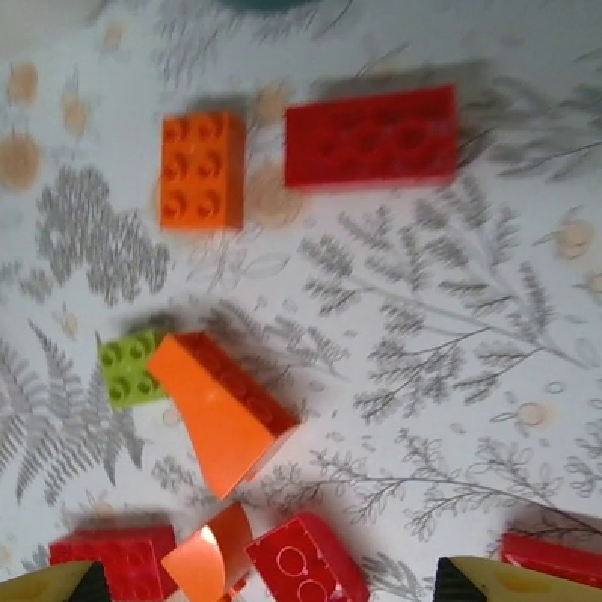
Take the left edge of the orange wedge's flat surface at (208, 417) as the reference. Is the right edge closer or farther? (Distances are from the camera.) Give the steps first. Normal (right, down, forward): [-0.32, 0.01, -0.95]
Result: closer
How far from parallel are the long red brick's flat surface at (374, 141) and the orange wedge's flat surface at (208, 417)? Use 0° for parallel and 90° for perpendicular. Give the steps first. Normal (right, down, forward): [-0.32, 0.04, -0.95]
Other normal: [-0.32, 0.01, -0.95]
Result: 2 deg
